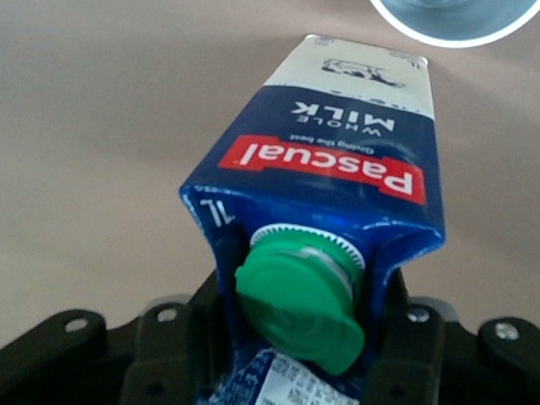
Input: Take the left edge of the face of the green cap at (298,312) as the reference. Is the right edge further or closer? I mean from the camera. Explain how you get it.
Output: Normal (right, down, forward): (-0.37, 0.53, -0.76)
Result: closer
